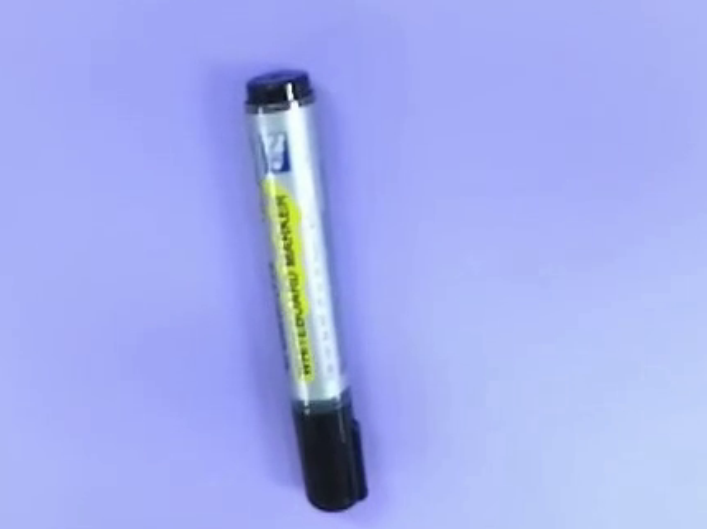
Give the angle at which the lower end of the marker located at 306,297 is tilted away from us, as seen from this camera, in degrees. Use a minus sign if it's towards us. 21
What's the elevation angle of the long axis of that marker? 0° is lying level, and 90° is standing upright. 0 degrees
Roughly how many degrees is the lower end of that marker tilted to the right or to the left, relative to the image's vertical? 9 degrees right
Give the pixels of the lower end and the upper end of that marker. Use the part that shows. 338,511 and 272,73
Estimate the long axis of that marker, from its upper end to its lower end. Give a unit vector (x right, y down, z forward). x=0.13, y=0.93, z=0.33
